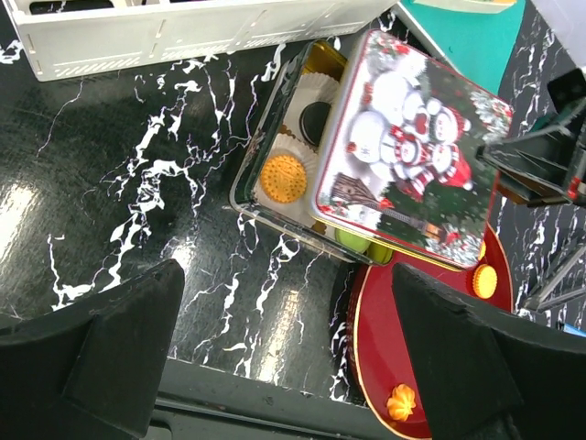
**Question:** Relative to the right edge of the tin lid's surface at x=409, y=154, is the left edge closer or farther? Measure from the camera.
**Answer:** Closer

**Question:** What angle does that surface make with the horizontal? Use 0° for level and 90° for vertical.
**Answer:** 11°

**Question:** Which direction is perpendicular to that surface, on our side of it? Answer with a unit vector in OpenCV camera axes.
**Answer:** x=0.32, y=-0.05, z=-0.95

